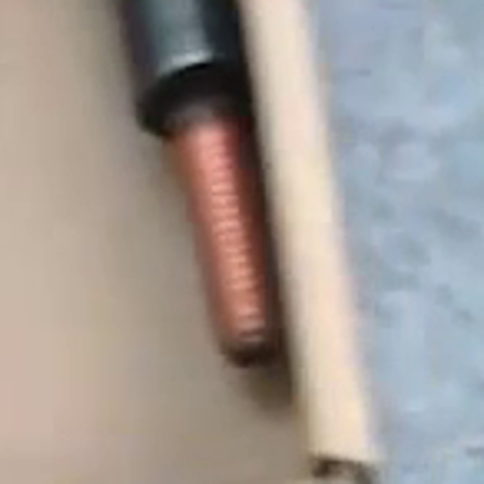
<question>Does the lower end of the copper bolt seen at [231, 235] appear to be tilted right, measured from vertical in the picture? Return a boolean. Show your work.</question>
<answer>Ends: lower [256, 363]; upper [204, 101]
Result: true</answer>
